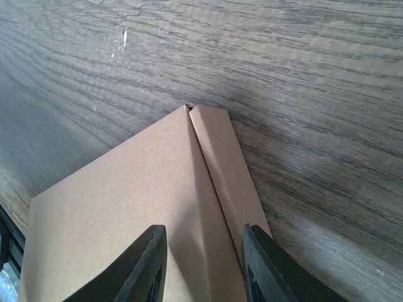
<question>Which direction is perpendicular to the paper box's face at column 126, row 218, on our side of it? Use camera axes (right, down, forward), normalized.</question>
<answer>x=-0.62, y=-0.21, z=-0.75</answer>
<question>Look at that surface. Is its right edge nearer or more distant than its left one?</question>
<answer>nearer</answer>
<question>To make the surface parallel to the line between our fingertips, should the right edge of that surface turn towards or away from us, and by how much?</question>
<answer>turn it away from us by 38 deg</answer>
